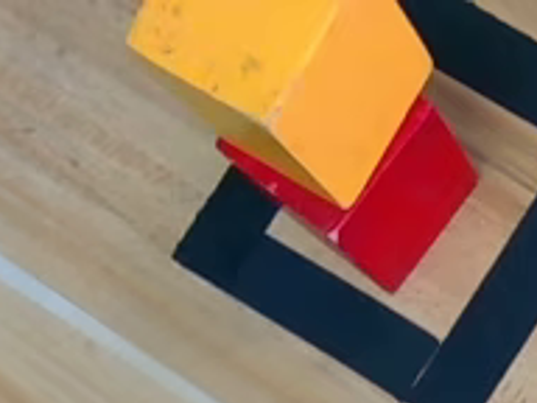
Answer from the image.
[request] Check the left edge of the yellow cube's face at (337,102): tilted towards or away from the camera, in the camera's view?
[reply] Towards the camera.
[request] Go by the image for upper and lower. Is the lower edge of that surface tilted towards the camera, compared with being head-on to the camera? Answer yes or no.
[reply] No.
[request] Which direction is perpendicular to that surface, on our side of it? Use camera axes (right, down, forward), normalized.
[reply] x=0.65, y=0.38, z=-0.66
